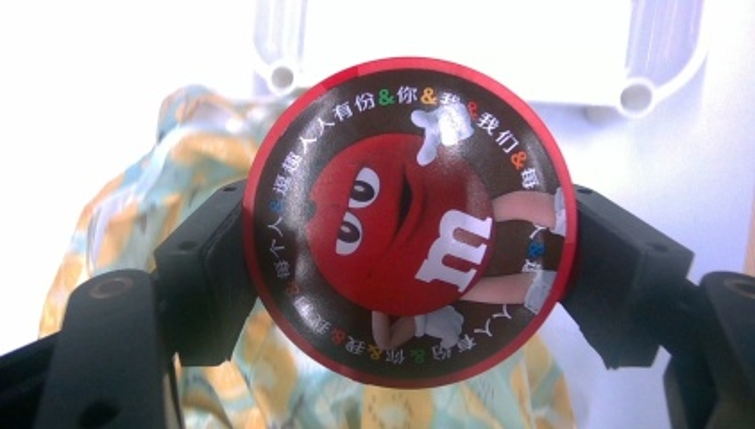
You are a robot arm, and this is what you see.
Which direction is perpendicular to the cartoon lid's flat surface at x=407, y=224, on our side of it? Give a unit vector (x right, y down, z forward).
(-0.10, 0.17, -0.98)

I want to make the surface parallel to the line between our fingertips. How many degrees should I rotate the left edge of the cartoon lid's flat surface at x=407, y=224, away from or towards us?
Turn it towards us by 6°

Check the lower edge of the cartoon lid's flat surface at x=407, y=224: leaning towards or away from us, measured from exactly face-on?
Away from us

